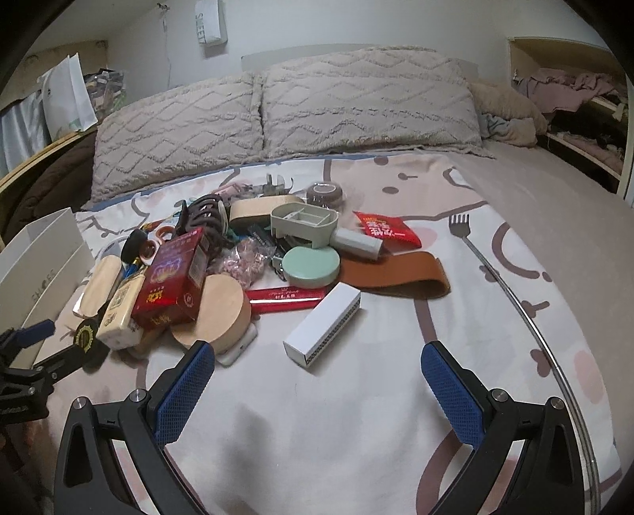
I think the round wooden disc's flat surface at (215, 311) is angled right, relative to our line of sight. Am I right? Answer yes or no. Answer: no
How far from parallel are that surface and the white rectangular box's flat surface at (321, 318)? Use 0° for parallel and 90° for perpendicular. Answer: 7 degrees
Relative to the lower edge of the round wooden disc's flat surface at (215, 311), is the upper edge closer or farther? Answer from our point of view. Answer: farther
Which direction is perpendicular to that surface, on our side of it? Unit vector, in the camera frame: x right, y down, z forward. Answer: [-0.15, -0.71, -0.69]
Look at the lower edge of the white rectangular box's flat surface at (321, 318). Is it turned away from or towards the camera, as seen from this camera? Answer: towards
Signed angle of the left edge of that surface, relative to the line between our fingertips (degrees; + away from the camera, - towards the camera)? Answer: 5
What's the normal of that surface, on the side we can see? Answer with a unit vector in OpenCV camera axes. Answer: [-0.09, -0.78, -0.62]
